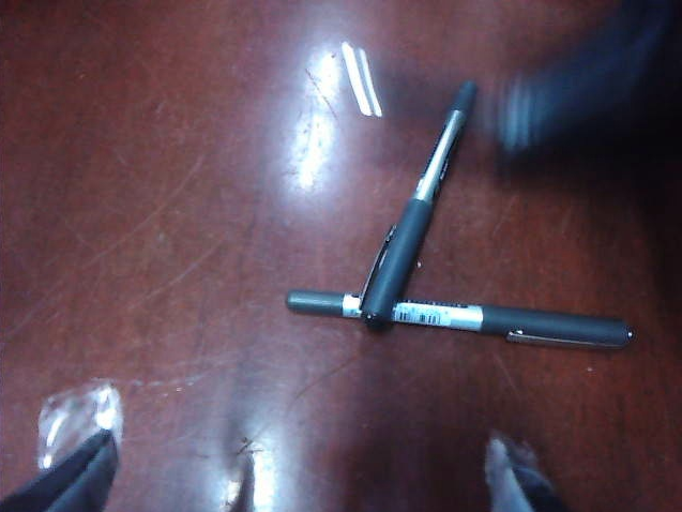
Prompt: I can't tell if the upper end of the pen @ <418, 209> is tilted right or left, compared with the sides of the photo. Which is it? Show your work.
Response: Ends: upper <472, 82>; lower <368, 326>
Result: right

